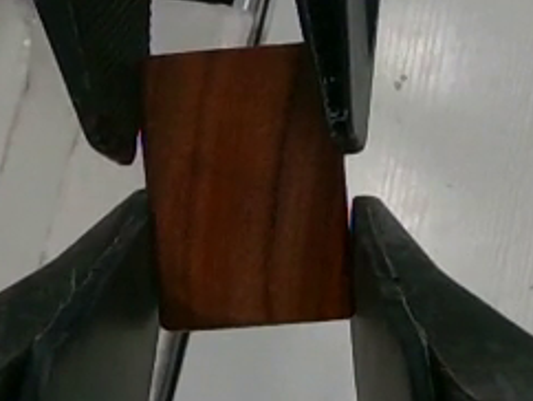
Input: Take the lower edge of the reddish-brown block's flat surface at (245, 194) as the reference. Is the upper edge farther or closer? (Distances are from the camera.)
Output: Closer.
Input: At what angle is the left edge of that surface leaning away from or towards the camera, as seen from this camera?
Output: Away by 6 degrees.
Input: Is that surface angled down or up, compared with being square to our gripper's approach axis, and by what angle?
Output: Up by 43 degrees.
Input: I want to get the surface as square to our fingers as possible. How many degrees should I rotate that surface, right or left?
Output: Turn it right by 3 degrees.
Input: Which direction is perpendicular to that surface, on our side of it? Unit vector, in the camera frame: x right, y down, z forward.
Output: x=-0.08, y=0.22, z=-0.97
